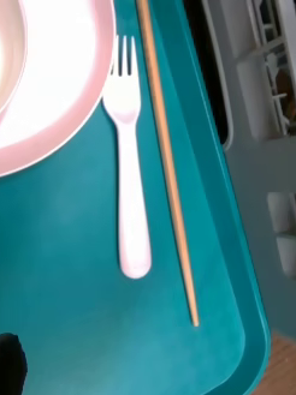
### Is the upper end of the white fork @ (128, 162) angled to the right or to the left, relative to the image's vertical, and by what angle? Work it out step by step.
Ends: upper (118, 36); lower (137, 278)
Result: 4 degrees left

